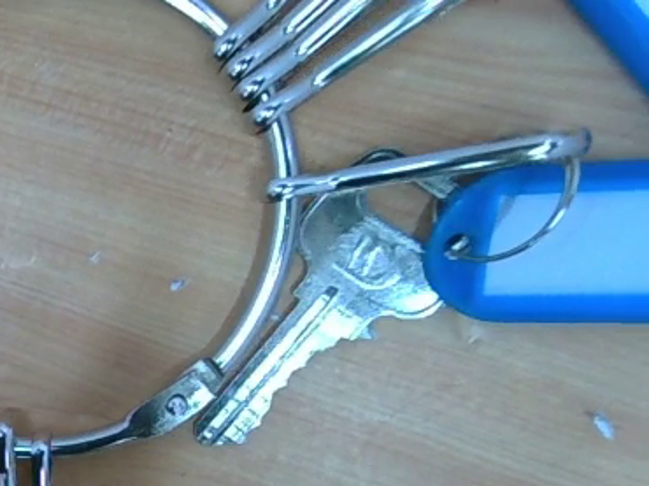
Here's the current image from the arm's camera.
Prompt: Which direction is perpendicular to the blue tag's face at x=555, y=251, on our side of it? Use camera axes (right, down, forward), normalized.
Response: (0.17, -0.02, -0.99)

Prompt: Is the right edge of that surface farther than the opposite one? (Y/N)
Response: Y

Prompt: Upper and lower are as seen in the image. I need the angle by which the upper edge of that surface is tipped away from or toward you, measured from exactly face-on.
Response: 0 degrees

